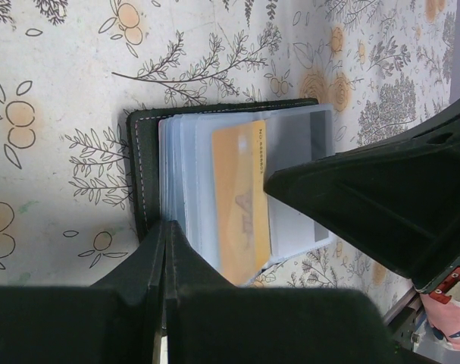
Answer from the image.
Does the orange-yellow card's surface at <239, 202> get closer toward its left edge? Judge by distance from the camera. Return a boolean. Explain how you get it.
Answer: Normal (right, down, forward): x=0.81, y=0.08, z=-0.58
Result: true
